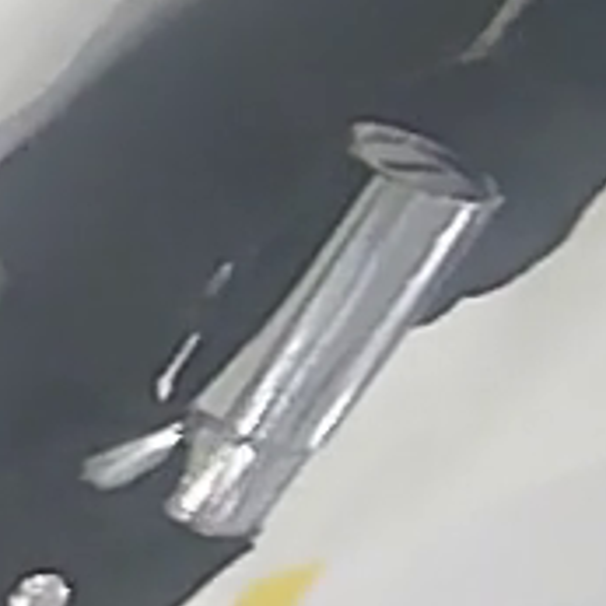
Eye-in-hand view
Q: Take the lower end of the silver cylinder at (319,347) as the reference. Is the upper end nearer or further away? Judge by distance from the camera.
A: nearer
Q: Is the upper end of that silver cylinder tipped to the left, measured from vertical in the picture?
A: nope
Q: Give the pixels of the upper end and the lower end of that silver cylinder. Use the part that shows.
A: (461,153) and (183,527)
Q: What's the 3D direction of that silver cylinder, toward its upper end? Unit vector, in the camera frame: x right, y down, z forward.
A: [0.48, -0.82, -0.31]
